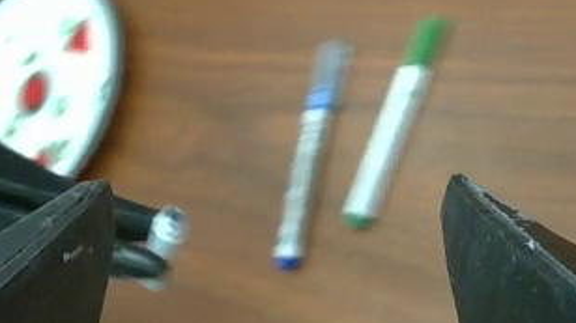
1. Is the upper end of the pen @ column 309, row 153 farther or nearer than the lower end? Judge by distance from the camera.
Farther.
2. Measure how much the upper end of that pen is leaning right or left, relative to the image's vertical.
Right by 13°.
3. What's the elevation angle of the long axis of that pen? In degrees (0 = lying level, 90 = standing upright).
1°.
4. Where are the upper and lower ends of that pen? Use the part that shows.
column 335, row 40 and column 283, row 268
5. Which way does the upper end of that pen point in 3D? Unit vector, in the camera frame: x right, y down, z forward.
[0.23, -0.96, 0.16]
